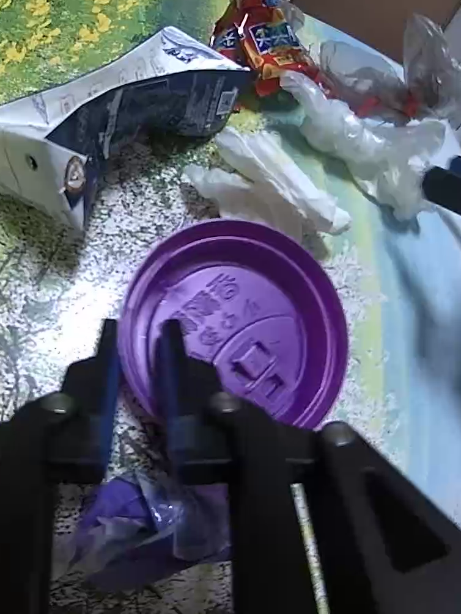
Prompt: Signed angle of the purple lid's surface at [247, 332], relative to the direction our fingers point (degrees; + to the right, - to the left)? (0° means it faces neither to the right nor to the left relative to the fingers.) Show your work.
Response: Normal (right, down, forward): (0.34, -0.23, -0.91)
Fingers: (-0.23, -0.45, 0.86)
Result: 8

